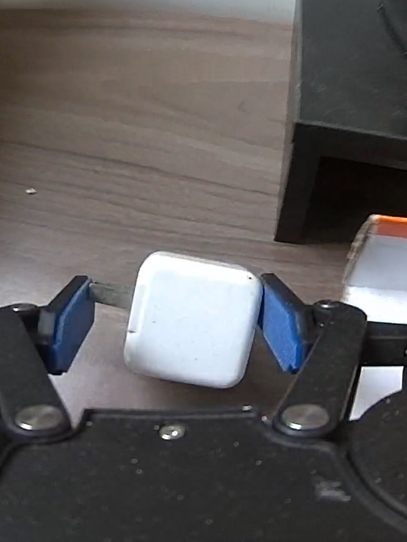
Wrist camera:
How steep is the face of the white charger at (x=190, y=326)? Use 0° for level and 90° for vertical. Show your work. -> Normal (right, down, forward): [-0.01, 0.04, -1.00]
Up: [0.00, -0.49, -0.87]
Result: 32°
